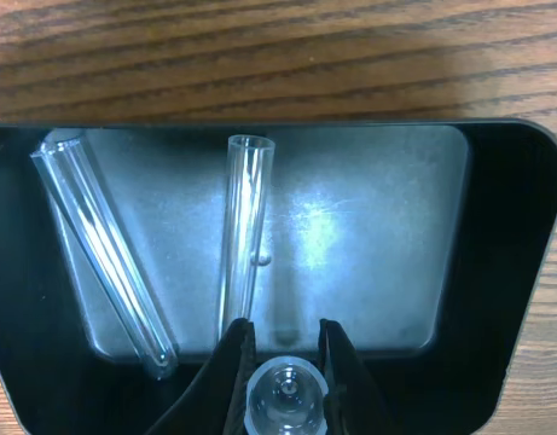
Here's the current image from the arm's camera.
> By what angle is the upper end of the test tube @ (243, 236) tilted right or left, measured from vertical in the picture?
right by 6°
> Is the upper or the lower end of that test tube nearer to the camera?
upper
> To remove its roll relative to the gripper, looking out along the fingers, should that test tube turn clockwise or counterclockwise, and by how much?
turn it counterclockwise by 7°
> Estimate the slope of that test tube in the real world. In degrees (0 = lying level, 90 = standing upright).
1°
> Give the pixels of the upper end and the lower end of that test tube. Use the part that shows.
(254, 136) and (231, 338)
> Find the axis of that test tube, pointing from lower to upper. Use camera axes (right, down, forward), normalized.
x=0.13, y=-0.91, z=-0.39
